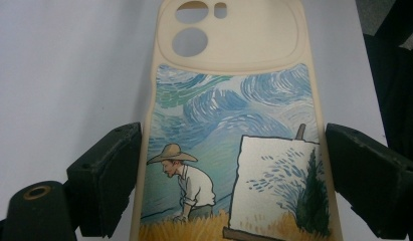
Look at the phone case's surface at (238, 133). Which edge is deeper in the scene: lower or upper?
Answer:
upper
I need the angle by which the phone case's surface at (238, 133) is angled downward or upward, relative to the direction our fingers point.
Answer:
38 degrees up
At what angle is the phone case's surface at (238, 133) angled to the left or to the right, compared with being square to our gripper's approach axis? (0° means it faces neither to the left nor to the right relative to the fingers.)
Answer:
0 degrees
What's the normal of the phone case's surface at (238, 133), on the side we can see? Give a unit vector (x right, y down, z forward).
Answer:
x=-0.02, y=-0.34, z=-0.94
